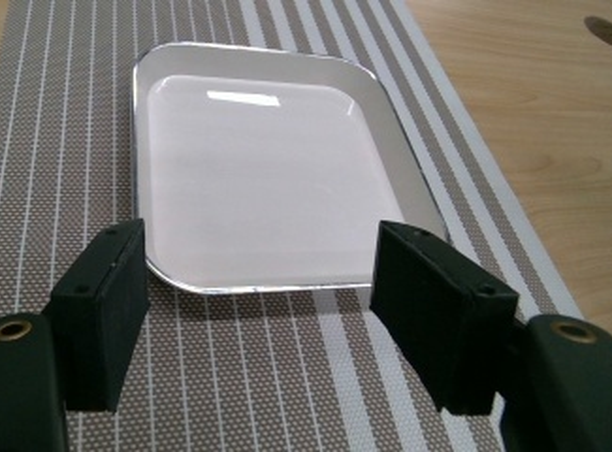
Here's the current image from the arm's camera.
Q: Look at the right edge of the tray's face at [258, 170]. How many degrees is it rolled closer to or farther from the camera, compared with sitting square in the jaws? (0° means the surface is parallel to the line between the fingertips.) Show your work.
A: Normal (right, down, forward): (0.36, -0.49, -0.80)
Line between the fingertips: (0.98, 0.00, 0.19)
Result: 11° farther
